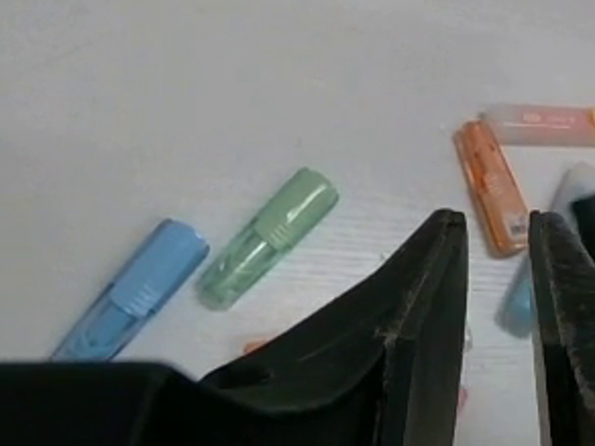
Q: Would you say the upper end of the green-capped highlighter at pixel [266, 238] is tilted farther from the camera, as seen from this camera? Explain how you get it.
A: Ends: upper [325, 178]; lower [204, 303]
Axis, lower to upper (right, down, forward): [0.64, -0.69, 0.34]
Result: yes
